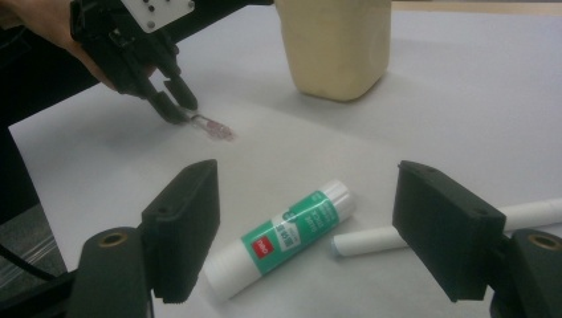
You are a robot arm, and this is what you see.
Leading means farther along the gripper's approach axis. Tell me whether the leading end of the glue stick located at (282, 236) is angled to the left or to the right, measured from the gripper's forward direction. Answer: right
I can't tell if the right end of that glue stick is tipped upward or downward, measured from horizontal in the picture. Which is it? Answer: up
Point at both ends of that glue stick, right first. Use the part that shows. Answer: (348, 191) and (210, 284)
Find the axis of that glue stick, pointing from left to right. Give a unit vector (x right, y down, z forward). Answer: [0.83, -0.50, 0.25]
